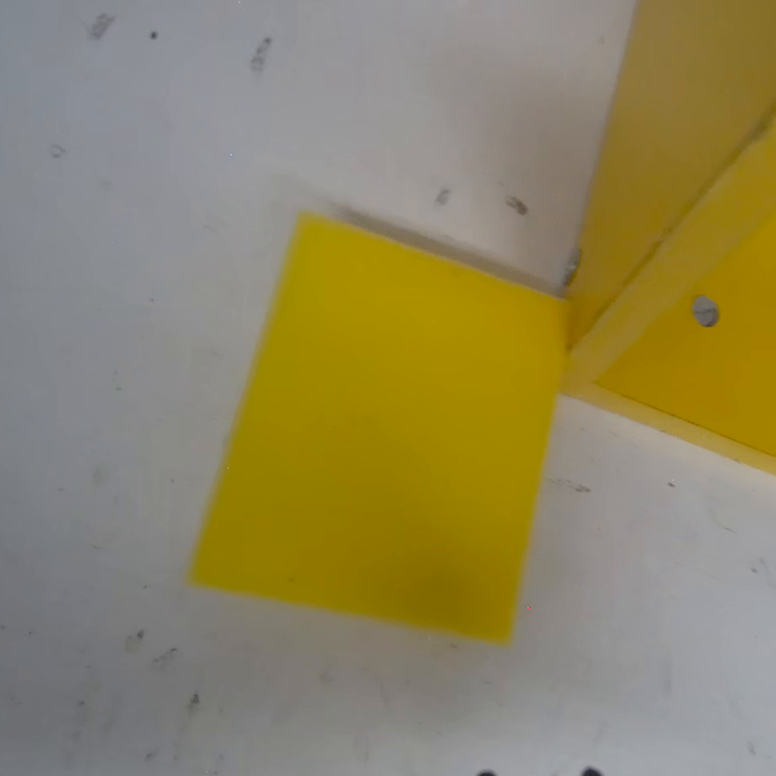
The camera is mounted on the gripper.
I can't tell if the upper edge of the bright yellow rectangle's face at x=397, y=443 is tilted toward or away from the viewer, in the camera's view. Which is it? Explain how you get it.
Normal (right, down, forward): (0.09, -0.29, -0.95)
Result: Away

